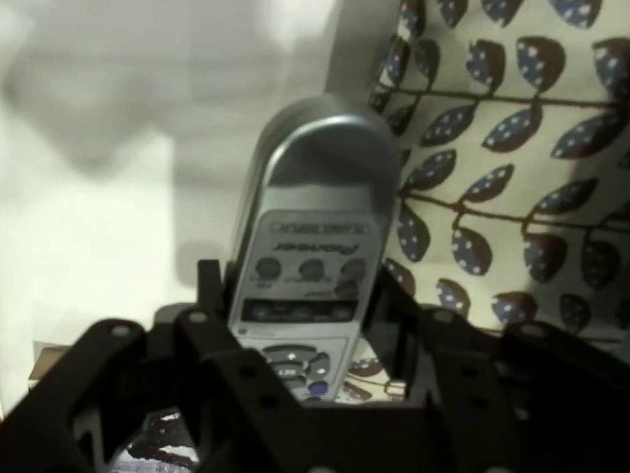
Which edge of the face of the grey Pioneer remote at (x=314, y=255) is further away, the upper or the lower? The lower edge.
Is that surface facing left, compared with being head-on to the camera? Nope.
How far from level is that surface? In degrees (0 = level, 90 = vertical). 11 deg.
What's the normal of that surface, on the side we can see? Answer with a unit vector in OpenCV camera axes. x=0.33, y=0.46, z=-0.83
